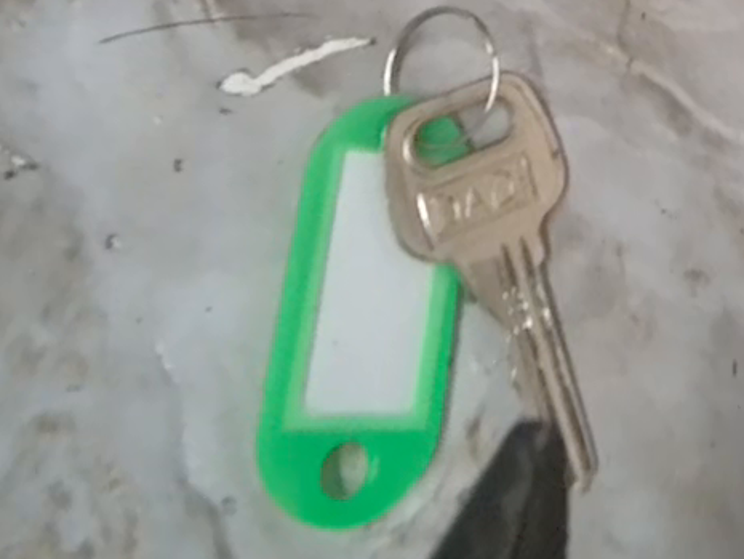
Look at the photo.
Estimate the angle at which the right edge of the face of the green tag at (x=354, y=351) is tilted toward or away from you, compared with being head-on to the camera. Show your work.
Normal (right, down, forward): x=0.17, y=0.03, z=-0.98
Result: away by 10 deg
